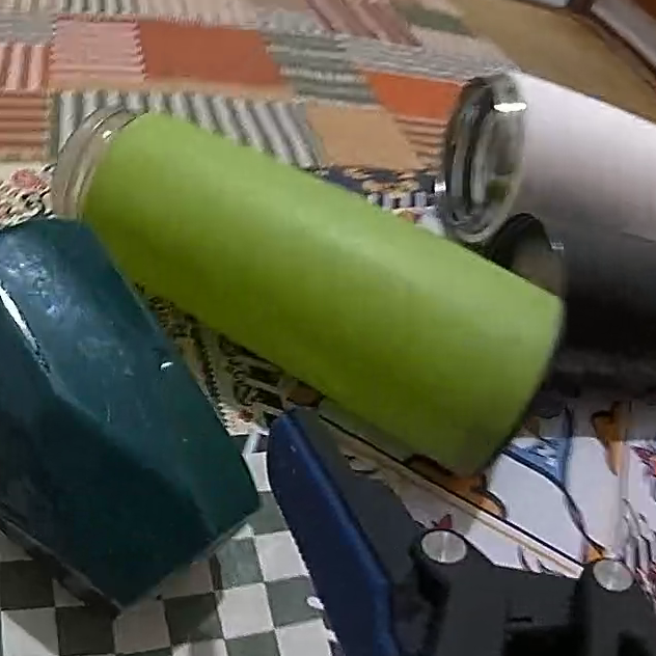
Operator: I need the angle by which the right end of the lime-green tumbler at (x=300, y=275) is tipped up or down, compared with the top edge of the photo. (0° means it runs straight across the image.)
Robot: 31° down
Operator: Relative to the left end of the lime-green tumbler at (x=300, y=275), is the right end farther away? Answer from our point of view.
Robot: nope
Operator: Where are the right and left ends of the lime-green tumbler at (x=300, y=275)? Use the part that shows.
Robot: (x=525, y=415) and (x=66, y=143)
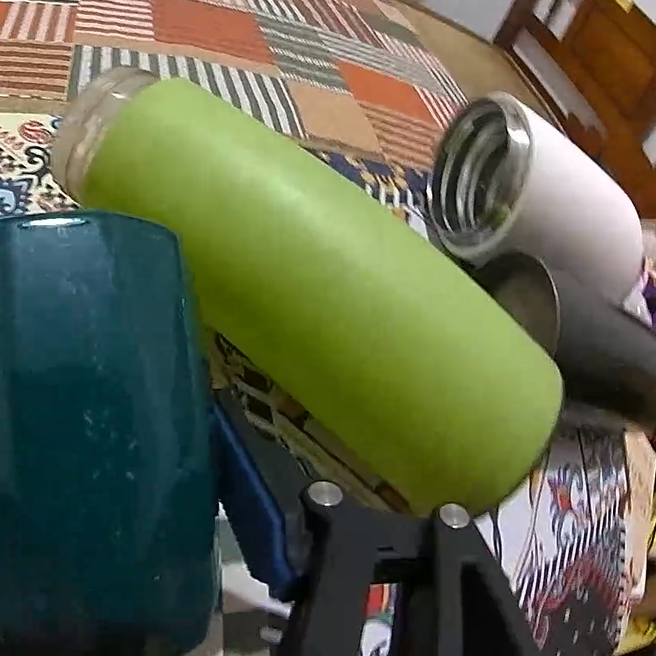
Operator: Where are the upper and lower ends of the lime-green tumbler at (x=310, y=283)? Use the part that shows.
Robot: (x=86, y=87) and (x=495, y=507)
